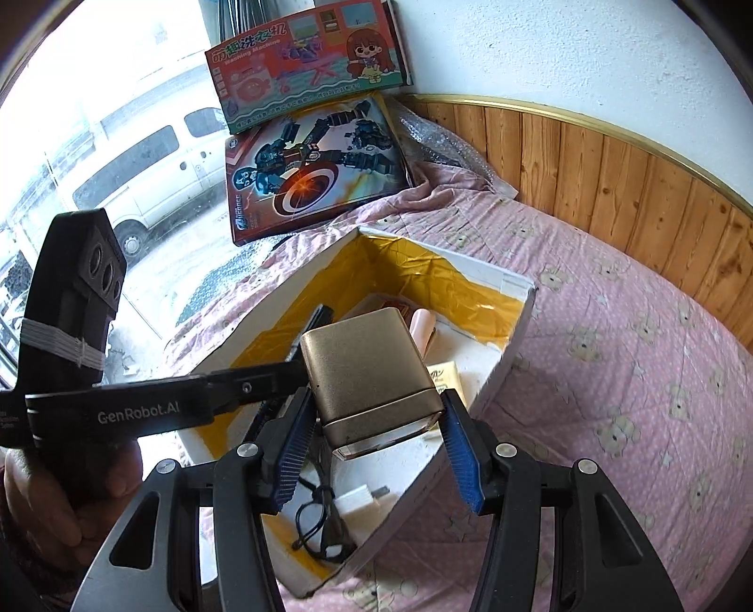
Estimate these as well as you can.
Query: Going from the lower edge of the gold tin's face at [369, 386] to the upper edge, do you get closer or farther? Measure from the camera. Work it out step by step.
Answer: Normal (right, down, forward): [-0.07, -0.57, -0.82]
Result: farther
